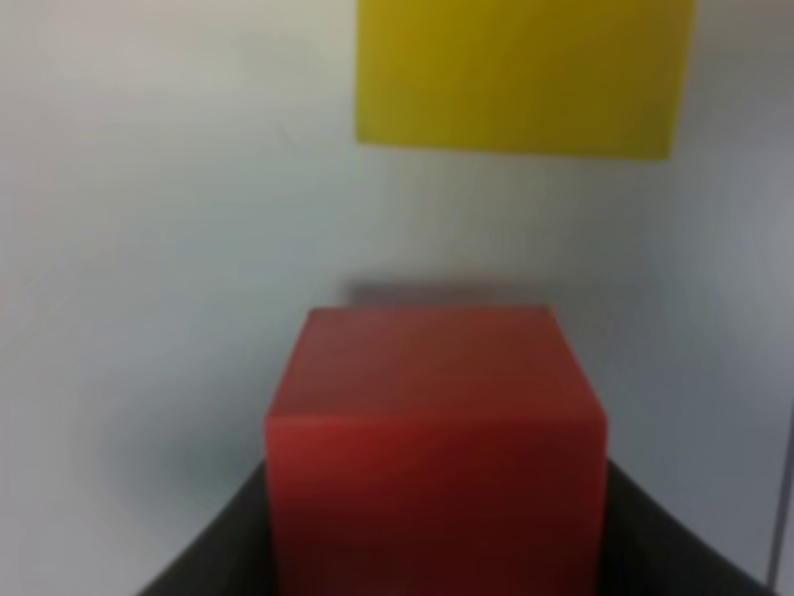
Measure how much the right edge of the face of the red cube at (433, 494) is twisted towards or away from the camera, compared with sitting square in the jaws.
3 deg towards

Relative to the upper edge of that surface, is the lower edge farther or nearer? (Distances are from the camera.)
farther

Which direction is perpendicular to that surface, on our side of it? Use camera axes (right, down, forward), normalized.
[-0.03, 0.31, -0.95]

